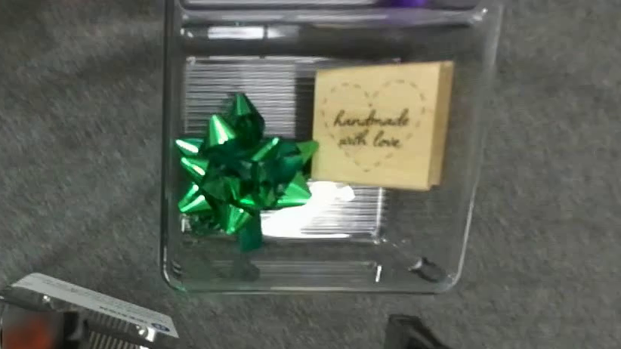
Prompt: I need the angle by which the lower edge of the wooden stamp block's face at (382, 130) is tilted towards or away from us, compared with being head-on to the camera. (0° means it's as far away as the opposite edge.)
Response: 6° away.

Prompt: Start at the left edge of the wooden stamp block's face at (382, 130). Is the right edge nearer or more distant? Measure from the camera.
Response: Nearer.

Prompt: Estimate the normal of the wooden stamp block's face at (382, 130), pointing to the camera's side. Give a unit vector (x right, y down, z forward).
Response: x=-0.37, y=0.16, z=-0.91

